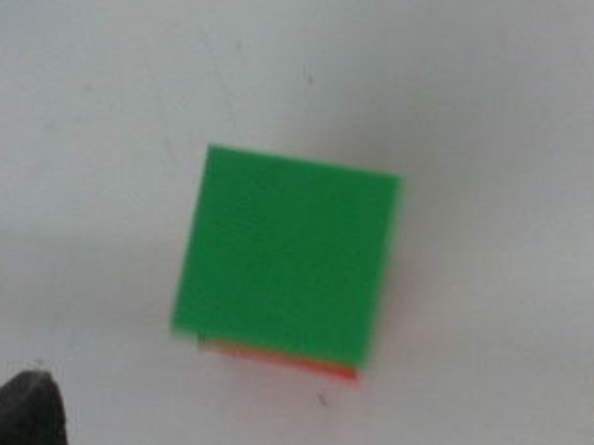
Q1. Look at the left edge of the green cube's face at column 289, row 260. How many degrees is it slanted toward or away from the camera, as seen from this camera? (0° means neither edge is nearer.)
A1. 3° away.

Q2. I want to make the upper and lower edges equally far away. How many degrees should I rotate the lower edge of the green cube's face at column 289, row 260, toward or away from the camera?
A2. Turn it 5° away from the camera.

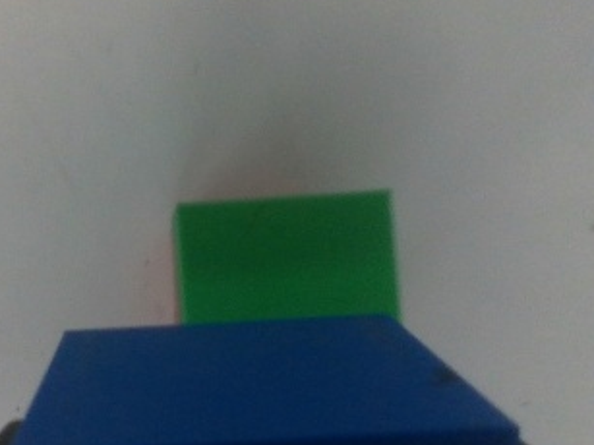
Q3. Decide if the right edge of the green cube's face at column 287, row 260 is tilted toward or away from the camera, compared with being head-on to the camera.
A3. Away.

